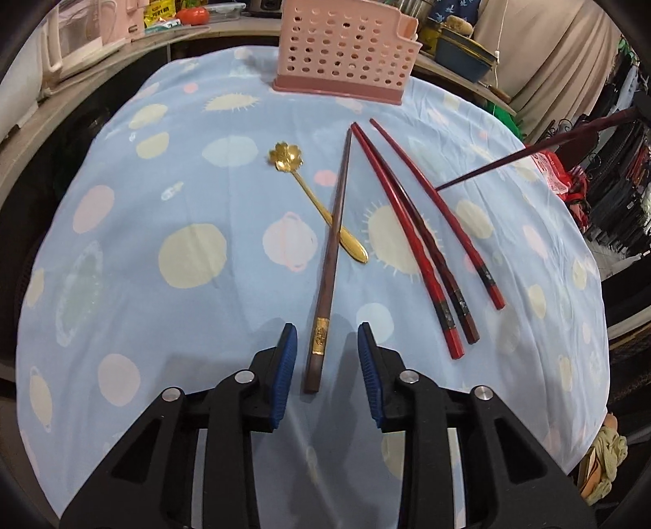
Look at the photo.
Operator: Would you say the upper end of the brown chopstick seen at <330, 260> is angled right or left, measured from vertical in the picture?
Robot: right
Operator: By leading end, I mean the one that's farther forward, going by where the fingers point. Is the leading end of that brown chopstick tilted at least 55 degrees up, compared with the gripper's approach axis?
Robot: no
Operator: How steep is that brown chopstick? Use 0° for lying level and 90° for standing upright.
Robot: 1 degree
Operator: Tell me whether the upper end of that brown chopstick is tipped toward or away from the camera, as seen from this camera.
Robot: away from the camera
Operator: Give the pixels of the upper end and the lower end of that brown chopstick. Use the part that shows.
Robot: <349, 127> and <310, 393>
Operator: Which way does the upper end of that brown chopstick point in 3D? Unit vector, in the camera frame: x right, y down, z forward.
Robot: (0.13, -0.85, 0.51)
